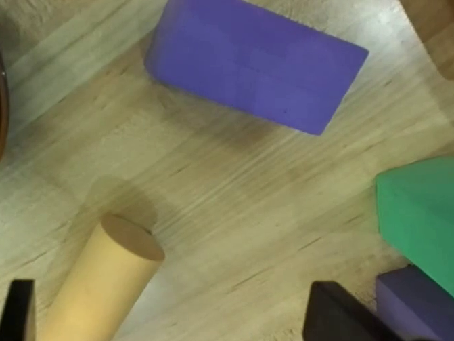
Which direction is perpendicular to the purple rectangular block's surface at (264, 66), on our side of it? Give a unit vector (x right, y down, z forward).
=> (0.24, 0.33, -0.91)
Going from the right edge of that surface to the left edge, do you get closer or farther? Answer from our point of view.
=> closer
